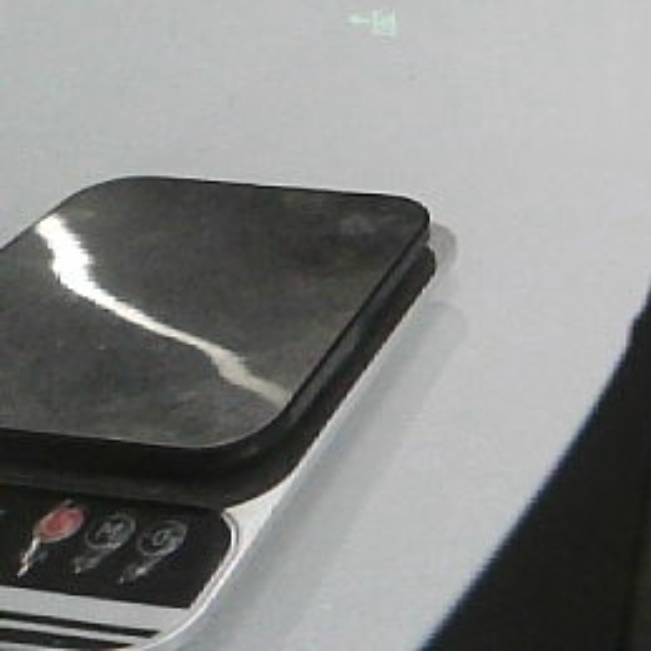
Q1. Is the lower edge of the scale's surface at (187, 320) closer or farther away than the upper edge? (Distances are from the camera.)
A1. Closer.

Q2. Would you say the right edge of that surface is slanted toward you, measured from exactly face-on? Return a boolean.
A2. True

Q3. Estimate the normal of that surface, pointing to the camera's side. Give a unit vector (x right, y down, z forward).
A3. (-0.13, -0.82, -0.55)

